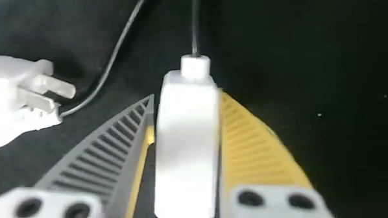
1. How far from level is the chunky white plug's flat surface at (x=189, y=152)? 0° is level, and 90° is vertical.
14 deg
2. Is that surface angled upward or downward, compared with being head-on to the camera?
downward
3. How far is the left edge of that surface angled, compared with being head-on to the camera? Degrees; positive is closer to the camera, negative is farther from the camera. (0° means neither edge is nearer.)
-3
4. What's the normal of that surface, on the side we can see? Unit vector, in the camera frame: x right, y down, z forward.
[-0.02, 0.23, -0.97]
